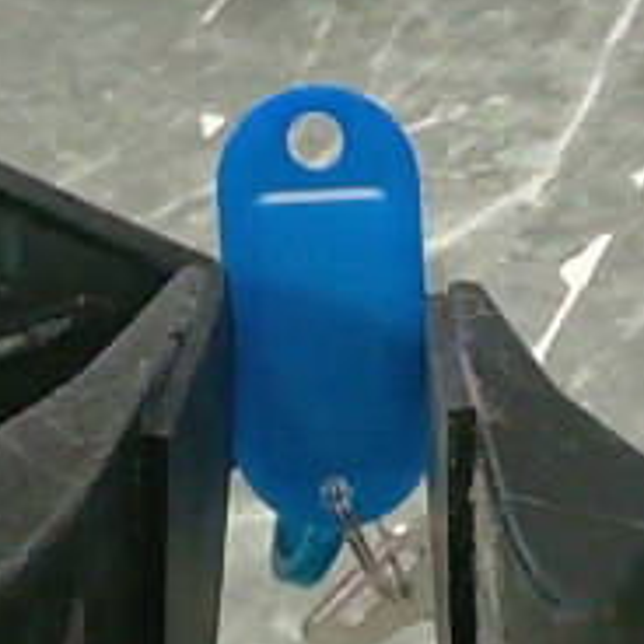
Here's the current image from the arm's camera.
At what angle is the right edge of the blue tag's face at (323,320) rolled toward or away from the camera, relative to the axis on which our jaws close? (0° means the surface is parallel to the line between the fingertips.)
toward by 4 degrees
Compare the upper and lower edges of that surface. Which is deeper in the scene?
lower
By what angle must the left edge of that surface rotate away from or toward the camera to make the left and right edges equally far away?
turn it toward the camera by 7 degrees
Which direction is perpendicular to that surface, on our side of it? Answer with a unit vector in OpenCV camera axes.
(-0.12, 0.20, -0.97)
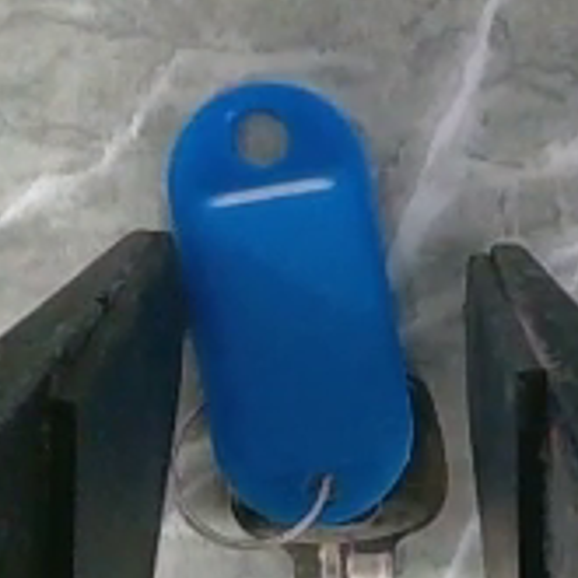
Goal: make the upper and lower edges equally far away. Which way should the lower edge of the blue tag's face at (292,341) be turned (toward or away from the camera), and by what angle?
turn it toward the camera by 19 degrees
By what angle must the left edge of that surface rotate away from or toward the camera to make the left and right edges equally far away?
turn it toward the camera by 2 degrees
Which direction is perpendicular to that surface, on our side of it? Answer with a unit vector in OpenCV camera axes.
(-0.04, 0.29, -0.95)
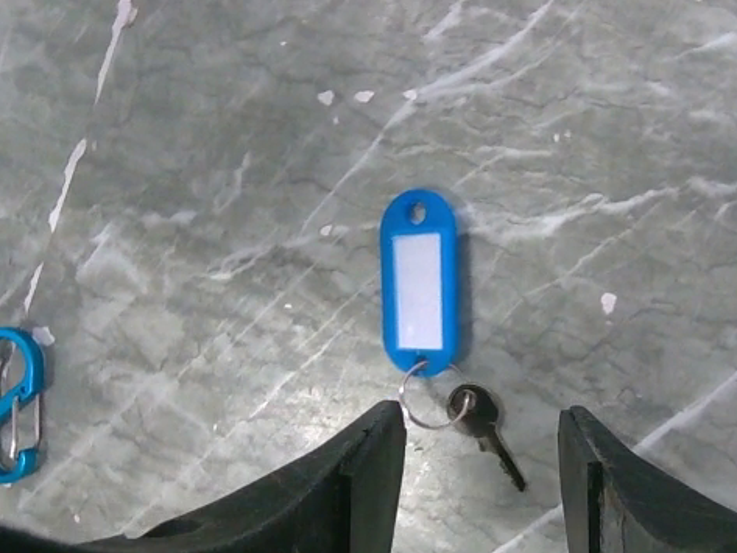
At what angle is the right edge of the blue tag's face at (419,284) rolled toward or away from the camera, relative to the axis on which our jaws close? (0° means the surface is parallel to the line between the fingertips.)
toward by 17 degrees
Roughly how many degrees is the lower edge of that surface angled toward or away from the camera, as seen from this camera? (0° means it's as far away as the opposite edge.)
away by 1 degree
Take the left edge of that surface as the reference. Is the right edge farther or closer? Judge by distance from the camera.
closer
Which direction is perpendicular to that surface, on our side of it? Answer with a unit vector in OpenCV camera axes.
(-0.48, 0.00, -0.88)
